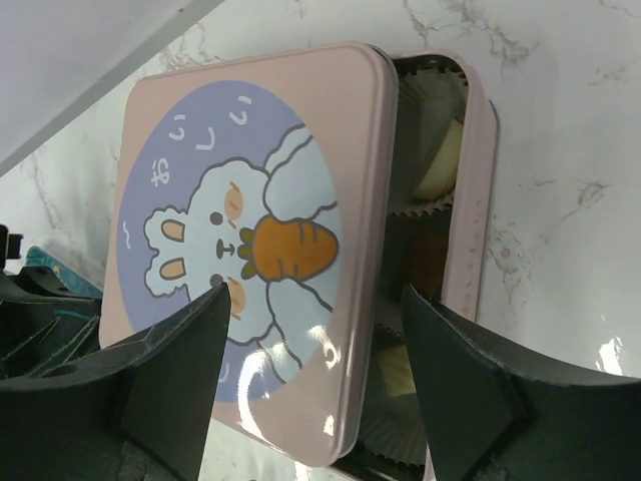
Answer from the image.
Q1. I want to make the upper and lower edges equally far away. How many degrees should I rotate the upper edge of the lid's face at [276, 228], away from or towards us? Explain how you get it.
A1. Normal (right, down, forward): x=-0.52, y=-0.03, z=-0.85
Result: turn it 4 degrees towards us

